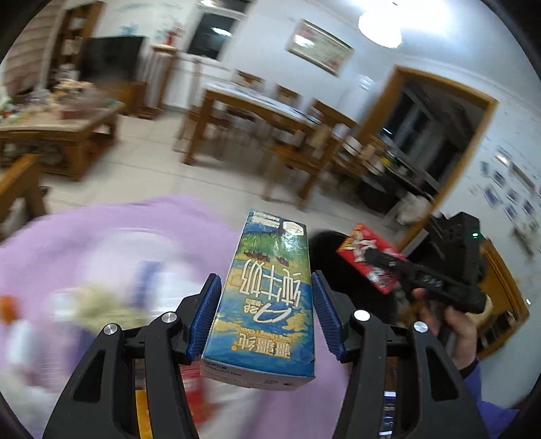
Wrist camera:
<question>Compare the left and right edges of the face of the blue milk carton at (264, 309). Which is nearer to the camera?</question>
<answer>the left edge</answer>
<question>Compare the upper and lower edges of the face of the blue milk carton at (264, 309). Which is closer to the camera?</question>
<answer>the lower edge</answer>
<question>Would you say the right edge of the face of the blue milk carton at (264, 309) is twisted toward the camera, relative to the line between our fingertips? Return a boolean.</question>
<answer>false</answer>
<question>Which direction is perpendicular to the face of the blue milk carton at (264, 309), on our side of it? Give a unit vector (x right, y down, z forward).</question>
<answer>x=0.24, y=-0.81, z=-0.53</answer>
